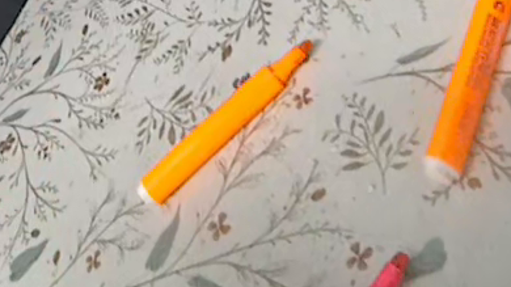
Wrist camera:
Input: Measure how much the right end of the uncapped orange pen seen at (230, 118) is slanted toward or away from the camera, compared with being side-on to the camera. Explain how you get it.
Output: Ends: right (314, 41); left (146, 196)
Axis, left to right (right, down, forward): x=0.76, y=-0.64, z=-0.11
Result: Toward by 7 degrees
